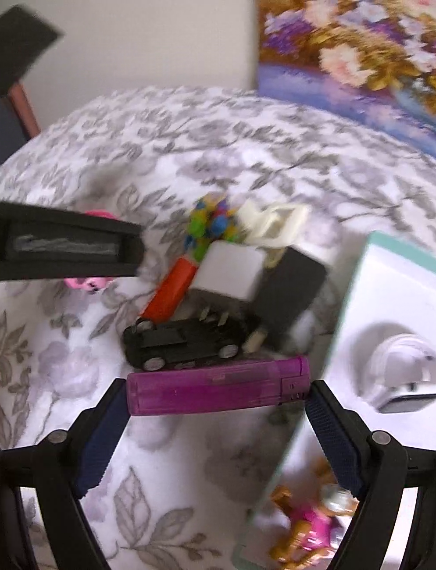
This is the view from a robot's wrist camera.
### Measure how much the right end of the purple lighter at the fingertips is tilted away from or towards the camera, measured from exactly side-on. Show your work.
Ends: right (x=310, y=376); left (x=127, y=395)
Axis, left to right (right, down, forward): (0.99, -0.10, 0.03)
Result: 0°.

